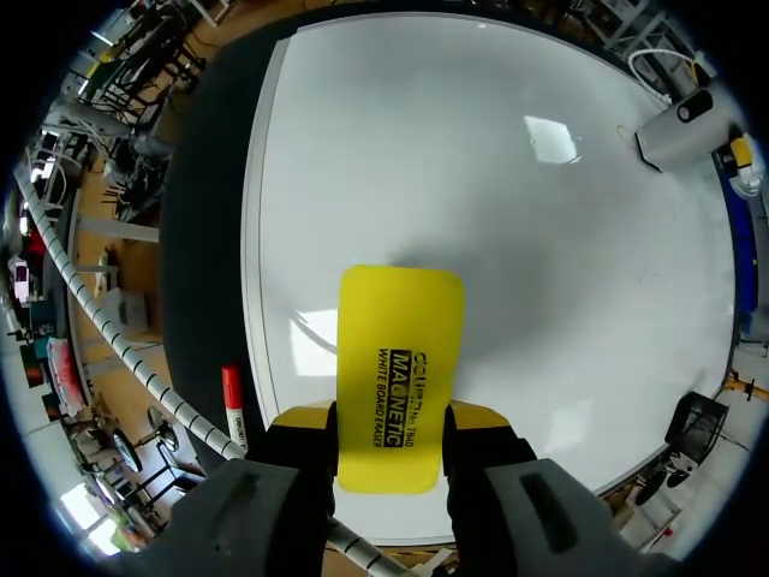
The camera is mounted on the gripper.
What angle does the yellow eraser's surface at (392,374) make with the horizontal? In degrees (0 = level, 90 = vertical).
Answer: 6 degrees
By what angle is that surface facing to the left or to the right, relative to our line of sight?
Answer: right by 3 degrees
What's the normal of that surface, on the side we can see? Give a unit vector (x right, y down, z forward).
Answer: x=0.02, y=-0.02, z=-1.00
